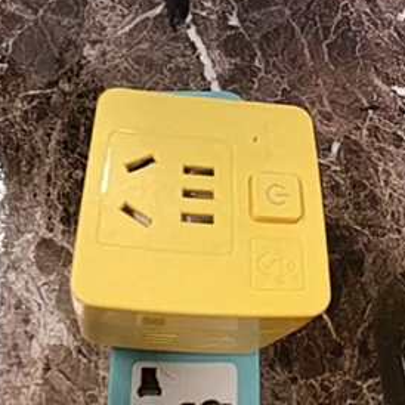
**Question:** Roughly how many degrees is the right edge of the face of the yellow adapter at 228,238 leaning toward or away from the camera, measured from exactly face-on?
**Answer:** Away by 8°

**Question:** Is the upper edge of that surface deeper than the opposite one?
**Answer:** Yes

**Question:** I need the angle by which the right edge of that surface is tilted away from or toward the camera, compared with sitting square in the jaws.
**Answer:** Away by 2°

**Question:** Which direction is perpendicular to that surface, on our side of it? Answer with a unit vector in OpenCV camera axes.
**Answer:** x=0.08, y=-0.43, z=-0.90

